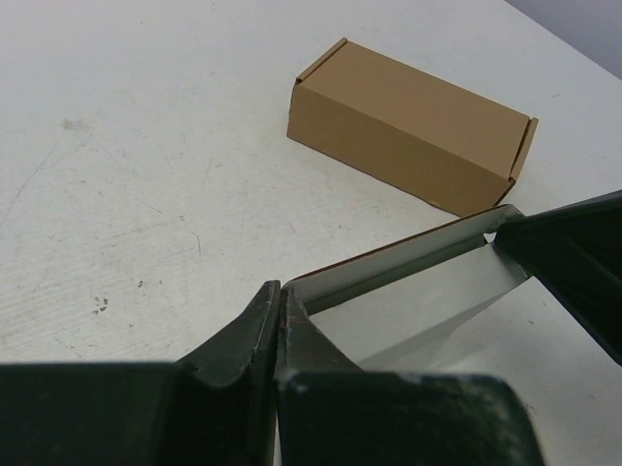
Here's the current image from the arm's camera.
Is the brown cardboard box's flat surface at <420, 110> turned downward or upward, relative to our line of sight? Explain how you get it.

Normal (right, down, forward): x=0.16, y=-0.60, z=-0.79
Result: Upward.

